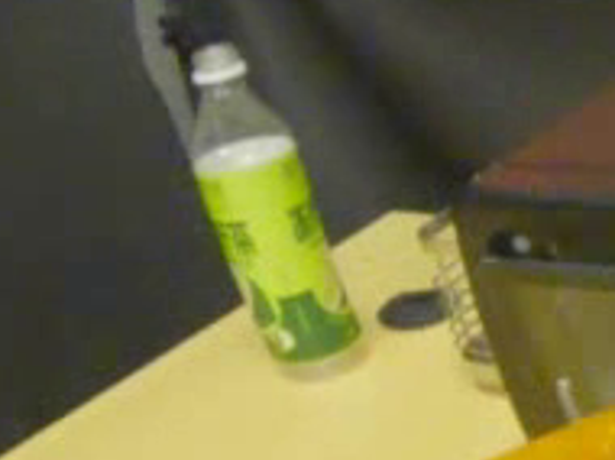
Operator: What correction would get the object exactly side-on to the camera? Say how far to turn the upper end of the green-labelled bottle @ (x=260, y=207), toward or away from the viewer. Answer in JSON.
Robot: {"turn": "away", "degrees": 5}
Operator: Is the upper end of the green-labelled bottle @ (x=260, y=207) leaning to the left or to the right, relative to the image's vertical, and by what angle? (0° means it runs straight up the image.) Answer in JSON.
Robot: {"direction": "left", "degrees": 19}
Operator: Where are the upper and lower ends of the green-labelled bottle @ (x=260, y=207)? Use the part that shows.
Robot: (x=212, y=46) and (x=324, y=363)
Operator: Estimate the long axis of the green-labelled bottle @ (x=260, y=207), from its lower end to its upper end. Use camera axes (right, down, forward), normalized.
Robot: x=-0.30, y=-0.95, z=-0.11
